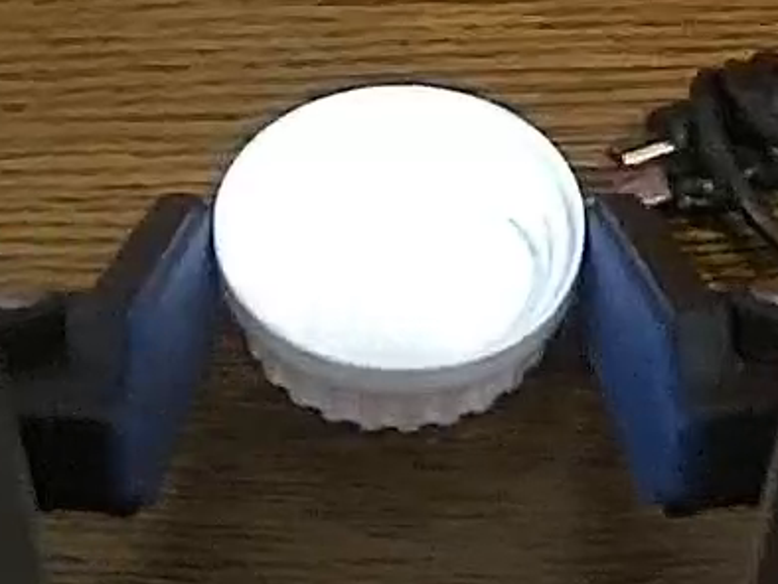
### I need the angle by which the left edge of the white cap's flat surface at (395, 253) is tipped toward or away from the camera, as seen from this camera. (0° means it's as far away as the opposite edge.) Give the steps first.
Normal (right, down, forward): [0.02, -0.59, -0.80]
Result: 2° toward

